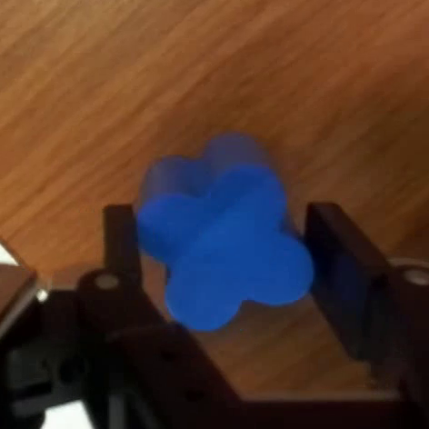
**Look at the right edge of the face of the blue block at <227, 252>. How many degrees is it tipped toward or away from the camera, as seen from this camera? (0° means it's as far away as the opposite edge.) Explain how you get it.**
Normal (right, down, forward): x=0.10, y=0.25, z=-0.96
Result: 7° away from the camera

